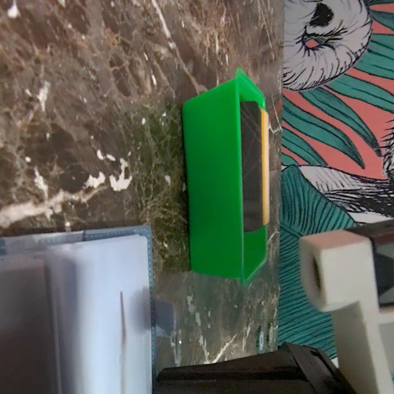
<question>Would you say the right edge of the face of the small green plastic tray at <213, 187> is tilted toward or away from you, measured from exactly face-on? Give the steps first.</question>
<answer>Normal (right, down, forward): x=-0.56, y=0.05, z=-0.83
Result: Toward</answer>
